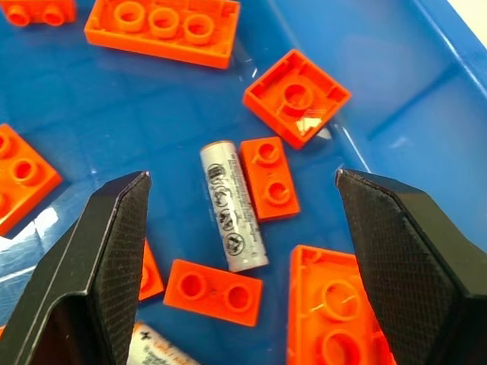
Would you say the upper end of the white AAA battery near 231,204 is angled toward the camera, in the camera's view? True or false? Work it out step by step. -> Ends: upper 214,142; lower 249,268
Axis, lower to upper (right, down, forward): [-0.27, -0.94, 0.20]
Result: false
